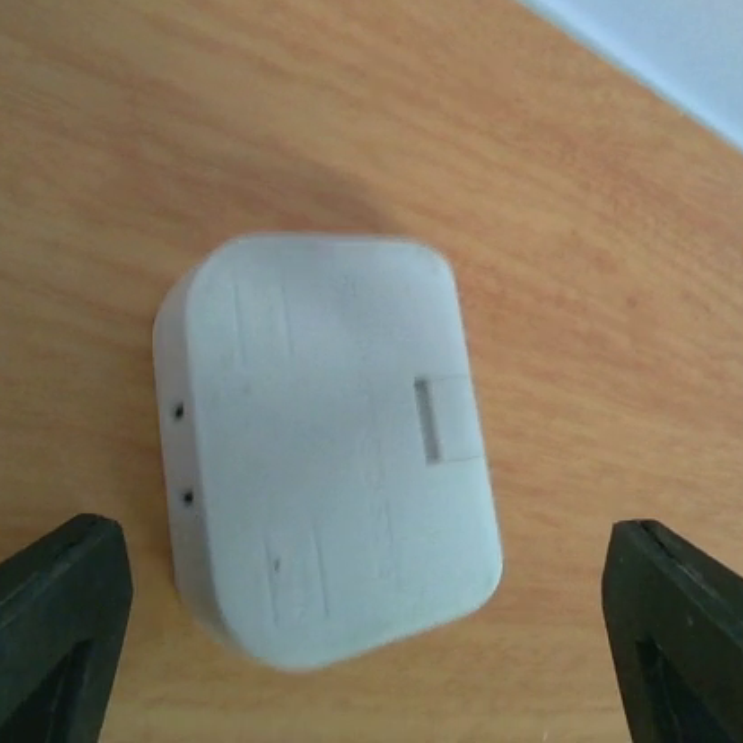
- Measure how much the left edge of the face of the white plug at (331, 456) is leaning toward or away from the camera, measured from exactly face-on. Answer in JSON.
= {"direction": "toward", "degrees": 31}
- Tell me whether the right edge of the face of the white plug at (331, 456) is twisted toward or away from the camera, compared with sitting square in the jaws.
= Away
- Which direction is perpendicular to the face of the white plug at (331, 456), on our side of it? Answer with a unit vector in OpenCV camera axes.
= (0.57, -0.15, -0.81)
